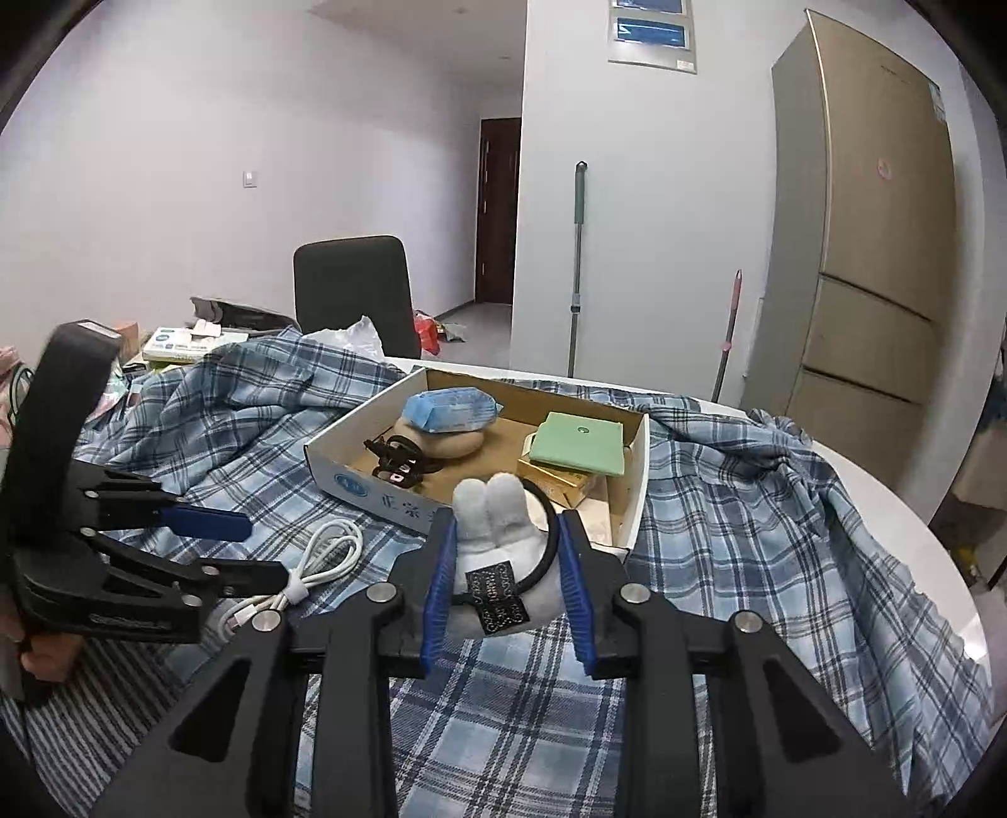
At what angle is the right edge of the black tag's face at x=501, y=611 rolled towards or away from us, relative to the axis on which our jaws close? 1° away
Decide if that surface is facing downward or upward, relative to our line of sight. Down
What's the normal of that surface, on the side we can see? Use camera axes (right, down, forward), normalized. x=0.03, y=0.12, z=-0.99
